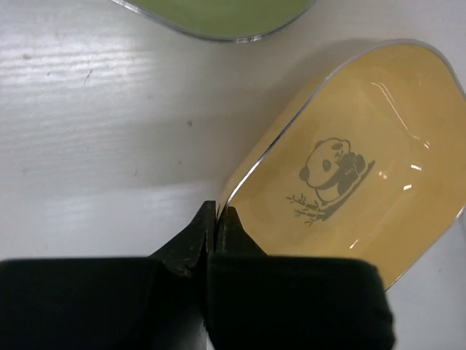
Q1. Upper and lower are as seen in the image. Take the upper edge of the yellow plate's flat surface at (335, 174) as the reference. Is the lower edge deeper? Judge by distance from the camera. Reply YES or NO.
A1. YES

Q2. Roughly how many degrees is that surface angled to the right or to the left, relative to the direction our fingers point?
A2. to the right by 15 deg

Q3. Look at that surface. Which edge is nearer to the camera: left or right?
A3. the left edge

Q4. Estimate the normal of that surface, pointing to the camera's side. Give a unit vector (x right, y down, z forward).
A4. [0.23, 0.39, -0.89]

